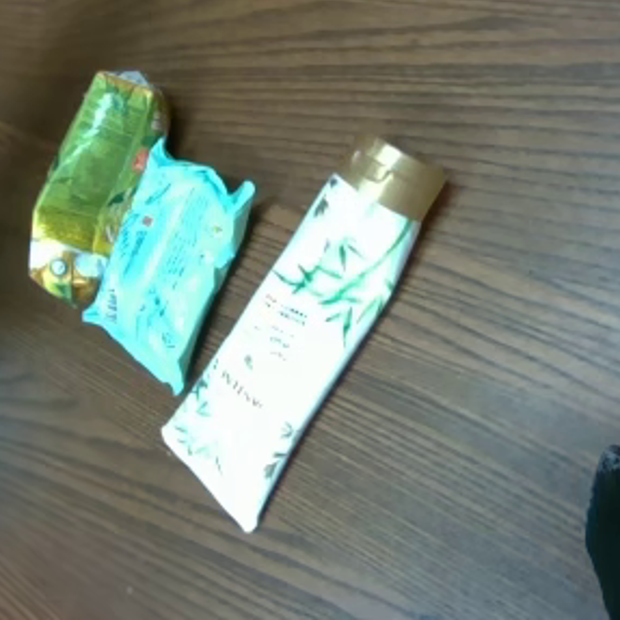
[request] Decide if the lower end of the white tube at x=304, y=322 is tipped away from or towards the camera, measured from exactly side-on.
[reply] away
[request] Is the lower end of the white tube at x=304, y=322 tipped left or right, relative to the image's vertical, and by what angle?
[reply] left by 32 degrees
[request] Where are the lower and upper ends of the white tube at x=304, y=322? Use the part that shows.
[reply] x=196, y=497 and x=408, y=152
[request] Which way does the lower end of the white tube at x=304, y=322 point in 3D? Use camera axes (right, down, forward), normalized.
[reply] (-0.50, 0.81, 0.32)
